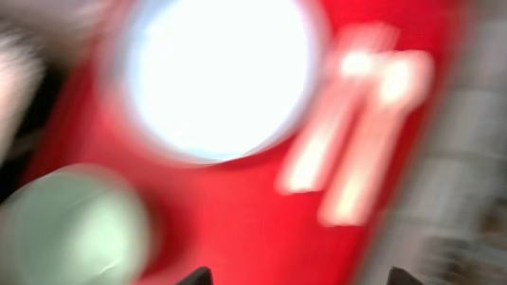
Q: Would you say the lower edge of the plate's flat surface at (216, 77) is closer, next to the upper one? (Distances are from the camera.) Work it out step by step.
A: Normal (right, down, forward): (-0.23, -0.14, -0.96)
Result: Yes.
